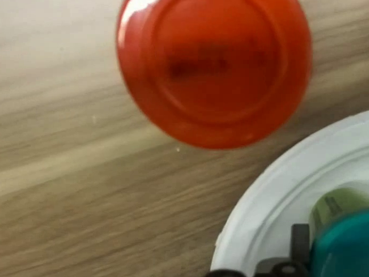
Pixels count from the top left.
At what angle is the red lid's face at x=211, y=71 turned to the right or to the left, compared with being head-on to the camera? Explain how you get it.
Normal (right, down, forward): x=-0.16, y=0.18, z=-0.97
Result: left by 5°
